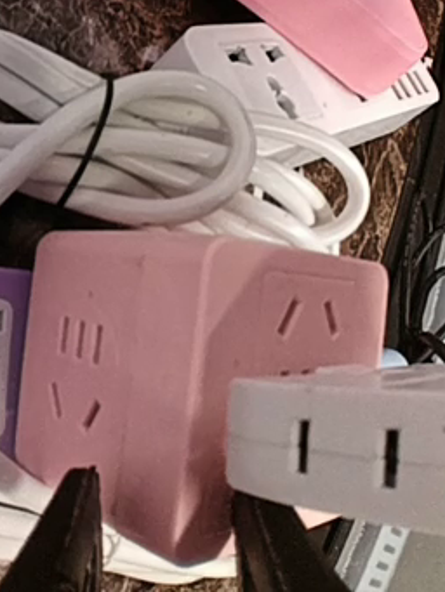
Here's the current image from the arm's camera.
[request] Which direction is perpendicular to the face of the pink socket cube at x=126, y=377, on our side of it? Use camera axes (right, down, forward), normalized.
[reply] x=-0.70, y=-0.08, z=-0.71
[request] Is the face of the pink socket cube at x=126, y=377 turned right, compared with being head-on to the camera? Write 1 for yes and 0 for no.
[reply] 0
